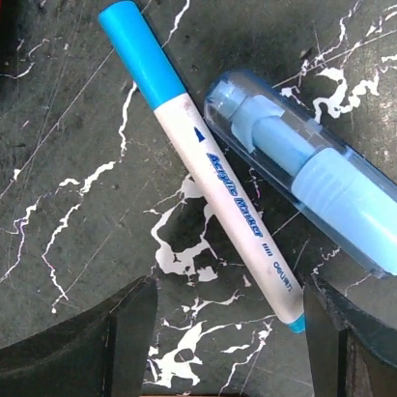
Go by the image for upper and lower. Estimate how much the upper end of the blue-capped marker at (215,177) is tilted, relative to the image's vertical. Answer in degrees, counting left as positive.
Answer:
31
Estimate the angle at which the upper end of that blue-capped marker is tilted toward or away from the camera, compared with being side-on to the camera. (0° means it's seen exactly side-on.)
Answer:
Toward the camera by 3°
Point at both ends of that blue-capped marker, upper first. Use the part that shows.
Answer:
(112,5) and (305,329)
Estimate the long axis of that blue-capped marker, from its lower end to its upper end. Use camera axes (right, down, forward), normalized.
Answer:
[-0.52, -0.85, -0.06]
